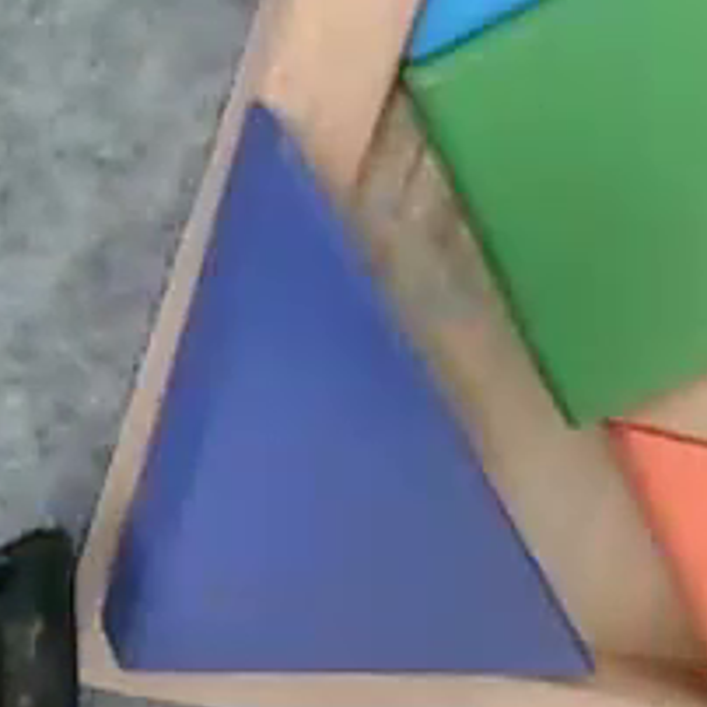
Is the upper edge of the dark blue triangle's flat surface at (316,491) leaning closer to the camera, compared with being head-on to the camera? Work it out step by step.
Normal (right, down, forward): [0.18, 0.46, -0.87]
Result: Yes
